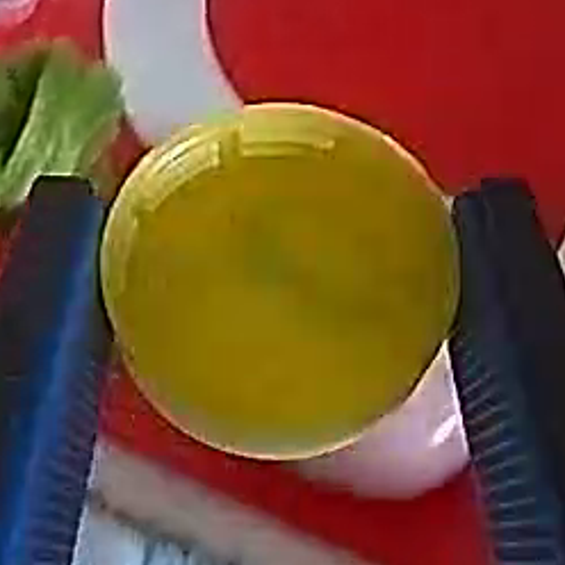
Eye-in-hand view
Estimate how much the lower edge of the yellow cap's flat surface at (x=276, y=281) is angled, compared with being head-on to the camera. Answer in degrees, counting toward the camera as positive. 1
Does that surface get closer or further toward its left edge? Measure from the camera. further
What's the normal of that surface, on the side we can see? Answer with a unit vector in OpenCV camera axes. [-0.17, -0.01, -0.98]
